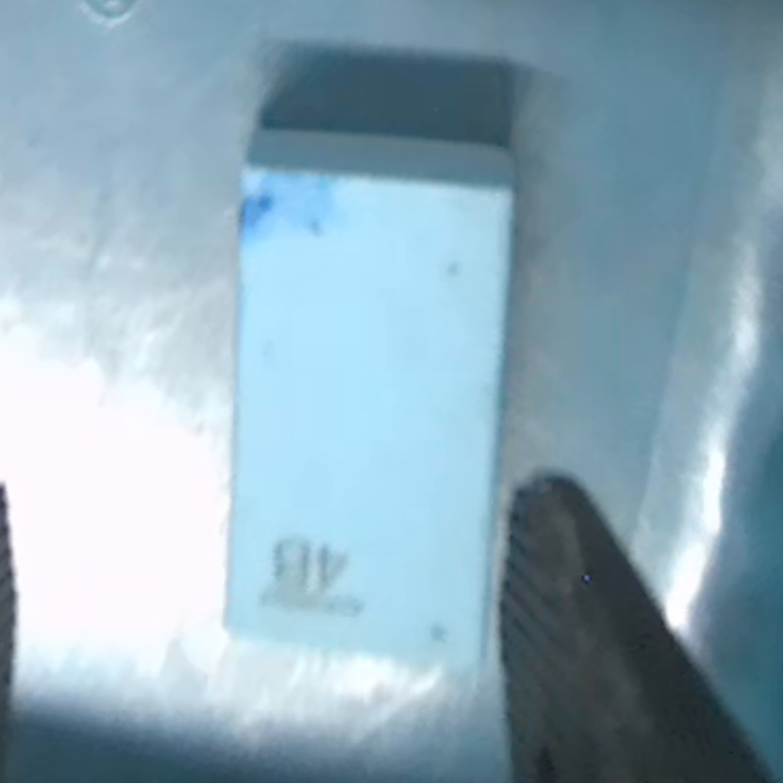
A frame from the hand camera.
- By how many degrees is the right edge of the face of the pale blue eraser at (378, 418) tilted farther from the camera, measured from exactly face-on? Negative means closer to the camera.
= -2
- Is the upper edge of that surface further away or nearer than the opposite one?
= Nearer
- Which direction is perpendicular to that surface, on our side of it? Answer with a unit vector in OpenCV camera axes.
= x=-0.02, y=0.51, z=-0.86
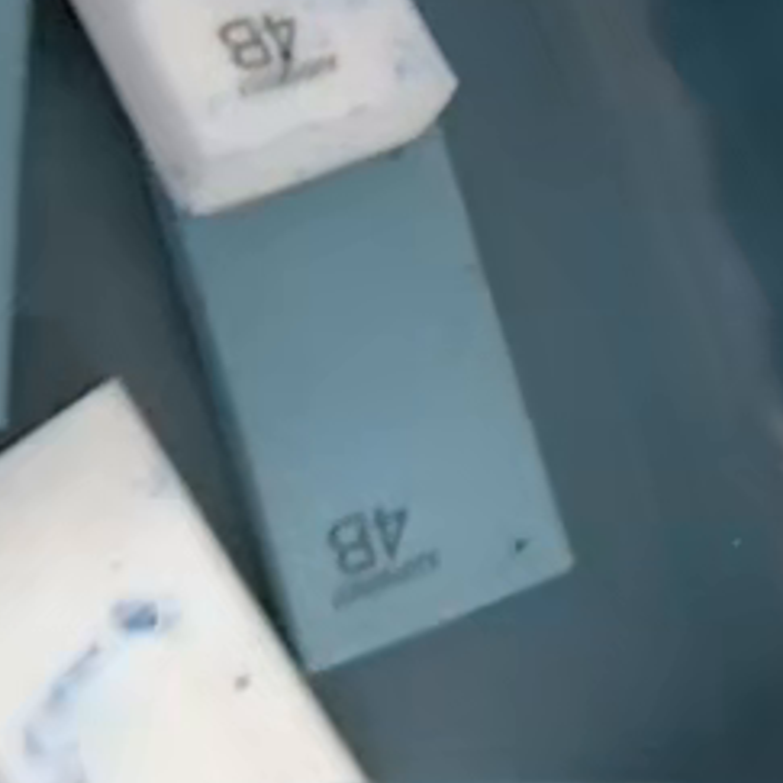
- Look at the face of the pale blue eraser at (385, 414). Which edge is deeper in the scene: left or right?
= Right
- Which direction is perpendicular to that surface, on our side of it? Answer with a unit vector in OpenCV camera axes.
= x=0.23, y=-0.02, z=-0.97
